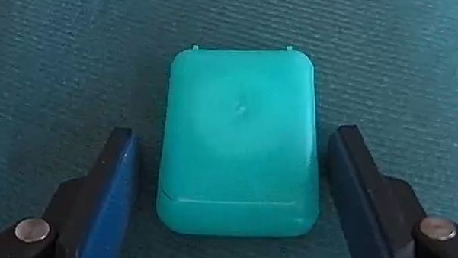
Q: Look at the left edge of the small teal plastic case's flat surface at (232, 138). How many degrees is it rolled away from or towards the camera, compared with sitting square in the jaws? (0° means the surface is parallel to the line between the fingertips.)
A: 3 degrees away.
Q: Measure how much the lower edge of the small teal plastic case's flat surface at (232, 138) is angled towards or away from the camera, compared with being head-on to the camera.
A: 18 degrees towards.
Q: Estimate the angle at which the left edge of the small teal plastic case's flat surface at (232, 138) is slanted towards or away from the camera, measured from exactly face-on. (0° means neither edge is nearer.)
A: 2 degrees away.
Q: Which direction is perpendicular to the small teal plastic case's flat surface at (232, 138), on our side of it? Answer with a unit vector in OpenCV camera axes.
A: [-0.05, -0.33, -0.94]
